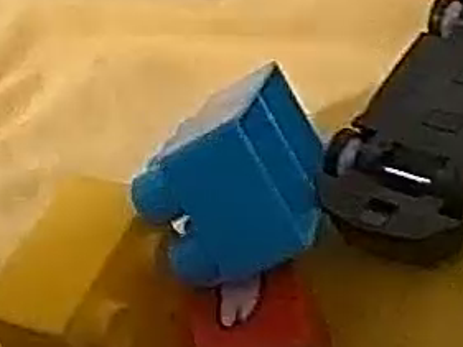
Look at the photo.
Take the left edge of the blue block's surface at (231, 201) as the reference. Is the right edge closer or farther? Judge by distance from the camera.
Closer

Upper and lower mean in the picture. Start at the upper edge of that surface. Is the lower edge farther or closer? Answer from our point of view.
Farther

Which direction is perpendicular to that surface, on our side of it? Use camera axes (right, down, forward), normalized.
[-0.20, 0.28, -0.94]

